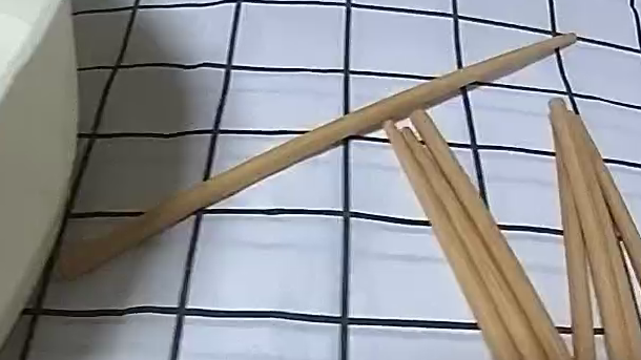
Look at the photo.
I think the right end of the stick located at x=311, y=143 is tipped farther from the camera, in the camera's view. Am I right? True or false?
true
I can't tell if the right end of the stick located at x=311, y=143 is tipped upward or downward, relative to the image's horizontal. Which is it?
up
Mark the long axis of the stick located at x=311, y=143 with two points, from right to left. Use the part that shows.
x=575, y=38 and x=57, y=274
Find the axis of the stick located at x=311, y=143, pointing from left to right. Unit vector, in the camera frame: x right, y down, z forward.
x=0.83, y=-0.41, z=0.39
